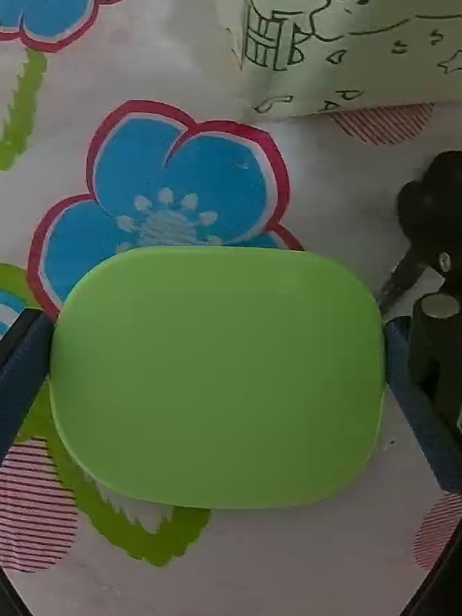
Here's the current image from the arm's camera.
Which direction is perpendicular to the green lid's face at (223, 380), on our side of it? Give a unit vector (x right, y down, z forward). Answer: x=0.02, y=-0.04, z=-1.00
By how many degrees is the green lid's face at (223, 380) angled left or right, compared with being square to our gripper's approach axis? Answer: left by 2 degrees
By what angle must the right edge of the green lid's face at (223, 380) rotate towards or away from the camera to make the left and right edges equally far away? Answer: 0 degrees
